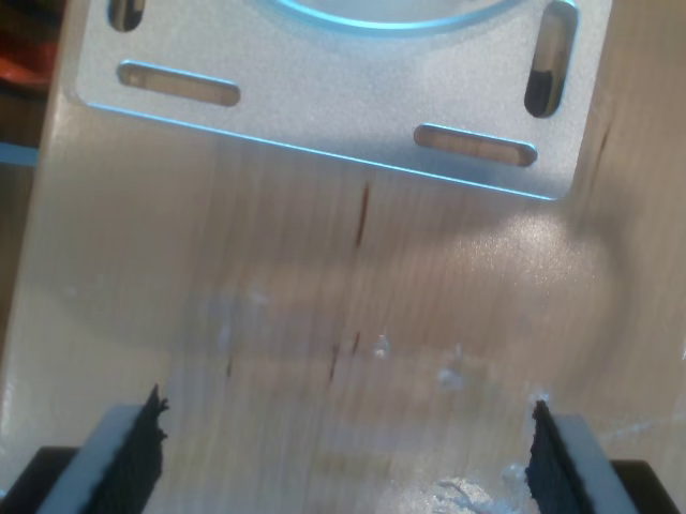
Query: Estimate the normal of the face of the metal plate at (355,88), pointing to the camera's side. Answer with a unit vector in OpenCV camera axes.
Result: (0.00, 0.11, -0.99)
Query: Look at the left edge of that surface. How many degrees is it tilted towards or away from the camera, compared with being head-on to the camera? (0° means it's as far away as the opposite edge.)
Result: 1° towards.
